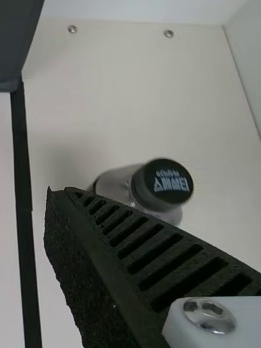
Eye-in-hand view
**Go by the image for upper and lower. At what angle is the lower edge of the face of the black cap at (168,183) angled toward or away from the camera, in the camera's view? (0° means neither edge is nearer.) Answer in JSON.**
{"direction": "toward", "degrees": 26}

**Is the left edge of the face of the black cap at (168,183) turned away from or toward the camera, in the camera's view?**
toward

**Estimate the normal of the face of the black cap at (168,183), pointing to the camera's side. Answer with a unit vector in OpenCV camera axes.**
(0.42, -0.40, -0.81)

